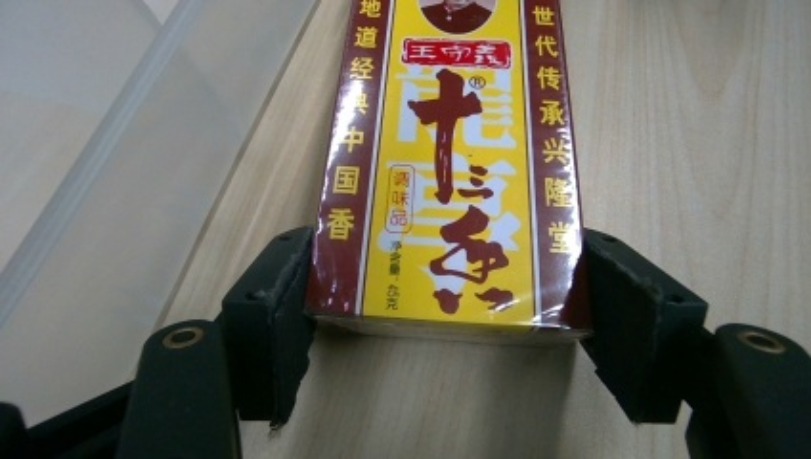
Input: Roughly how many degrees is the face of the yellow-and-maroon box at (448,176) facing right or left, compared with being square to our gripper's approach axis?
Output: Left by 2°
